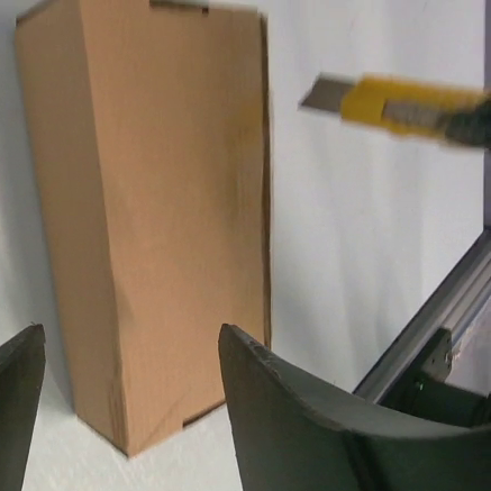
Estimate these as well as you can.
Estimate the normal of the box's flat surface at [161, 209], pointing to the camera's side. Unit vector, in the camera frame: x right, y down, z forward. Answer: (0.76, 0.13, -0.64)
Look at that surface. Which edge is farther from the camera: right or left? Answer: right
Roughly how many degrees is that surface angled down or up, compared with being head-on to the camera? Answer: down by 4 degrees
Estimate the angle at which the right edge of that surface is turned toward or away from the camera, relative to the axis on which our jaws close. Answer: away by 36 degrees
